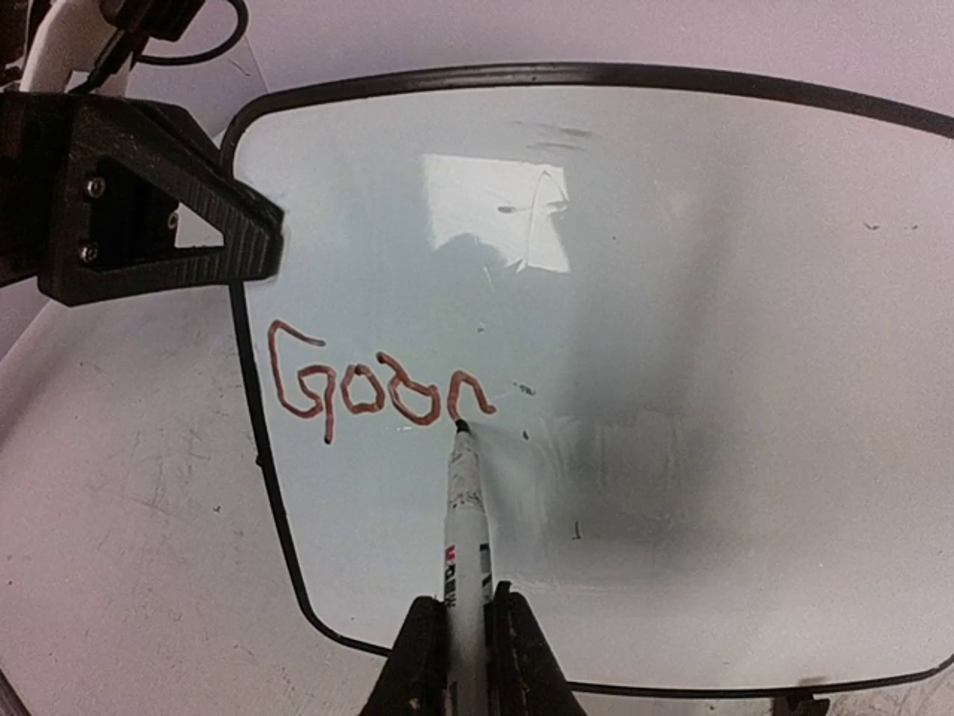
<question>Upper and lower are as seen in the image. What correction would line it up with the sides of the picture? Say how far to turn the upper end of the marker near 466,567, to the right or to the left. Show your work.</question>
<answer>Ends: upper 464,419; lower 469,715
Result: turn it right by 1 degree</answer>
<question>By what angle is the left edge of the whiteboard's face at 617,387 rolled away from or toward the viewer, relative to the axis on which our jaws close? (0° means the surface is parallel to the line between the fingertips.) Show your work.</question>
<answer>Normal (right, down, forward): x=-0.23, y=0.34, z=-0.91
Line between the fingertips: x=1.00, y=-0.01, z=0.02
Result: away by 14 degrees</answer>
